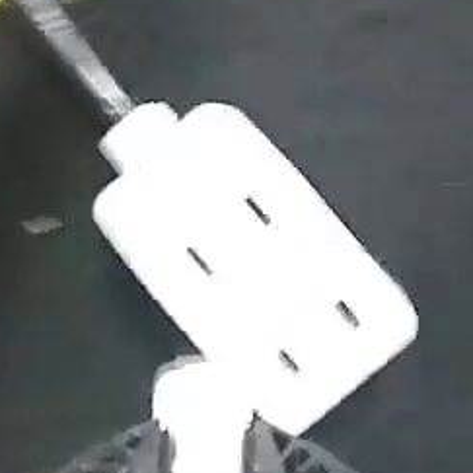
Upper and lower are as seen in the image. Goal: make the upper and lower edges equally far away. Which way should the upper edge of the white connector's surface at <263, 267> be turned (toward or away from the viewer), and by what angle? Turn it away from the viewer by 6°.
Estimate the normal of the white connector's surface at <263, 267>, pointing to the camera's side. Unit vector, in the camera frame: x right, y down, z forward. (0.04, 0.06, -1.00)
